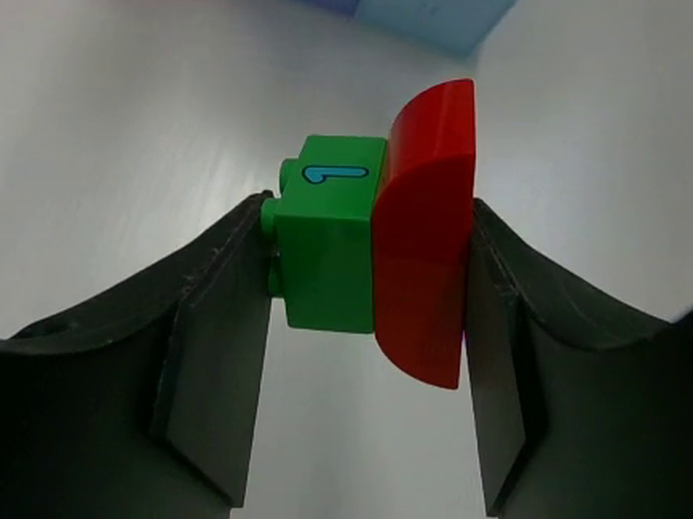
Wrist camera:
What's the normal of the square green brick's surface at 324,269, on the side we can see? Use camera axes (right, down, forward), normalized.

x=-0.22, y=0.62, z=-0.75

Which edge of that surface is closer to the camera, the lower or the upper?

the upper edge

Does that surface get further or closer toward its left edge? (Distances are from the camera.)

further

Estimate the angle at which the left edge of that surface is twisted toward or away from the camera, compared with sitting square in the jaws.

9 deg away from the camera

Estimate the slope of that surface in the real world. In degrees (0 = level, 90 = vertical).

53 deg

